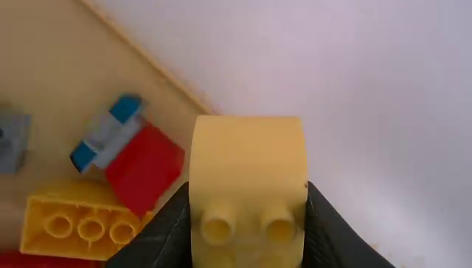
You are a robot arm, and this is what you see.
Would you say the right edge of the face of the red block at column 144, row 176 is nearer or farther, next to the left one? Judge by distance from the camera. nearer
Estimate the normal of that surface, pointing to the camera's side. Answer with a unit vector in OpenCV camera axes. (-0.09, -0.06, -0.99)
